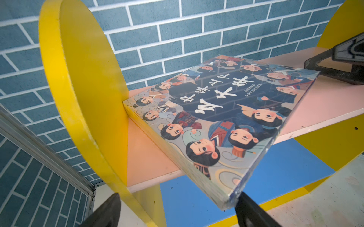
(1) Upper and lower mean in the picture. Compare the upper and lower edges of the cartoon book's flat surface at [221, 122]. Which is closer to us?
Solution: lower
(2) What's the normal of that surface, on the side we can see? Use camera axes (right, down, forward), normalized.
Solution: (-0.13, -0.81, -0.57)
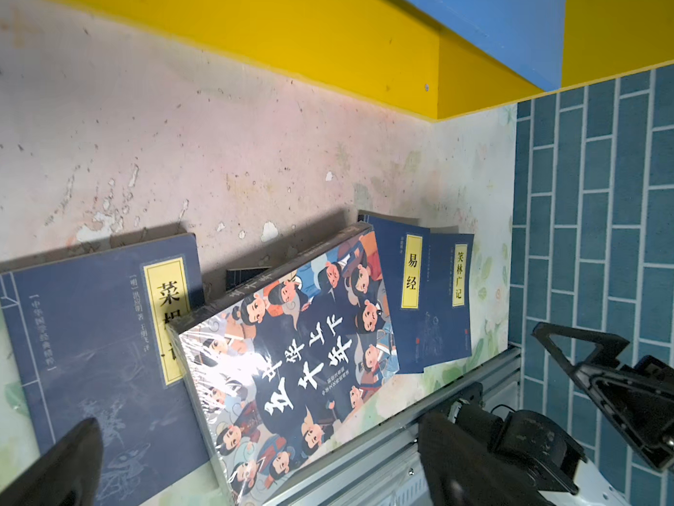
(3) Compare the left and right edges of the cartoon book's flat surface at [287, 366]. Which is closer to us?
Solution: left
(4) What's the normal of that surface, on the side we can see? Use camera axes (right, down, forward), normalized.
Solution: (0.74, 0.04, -0.67)
